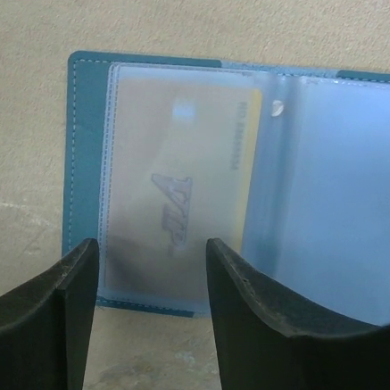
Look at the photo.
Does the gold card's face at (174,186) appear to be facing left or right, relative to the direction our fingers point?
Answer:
Left.
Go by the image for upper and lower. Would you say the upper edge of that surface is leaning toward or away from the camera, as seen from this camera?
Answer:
Toward the camera.
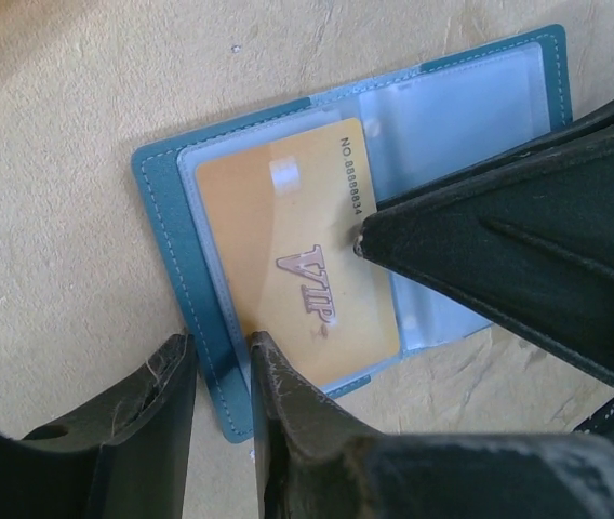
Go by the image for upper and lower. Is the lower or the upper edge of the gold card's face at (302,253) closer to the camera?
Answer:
The upper edge.
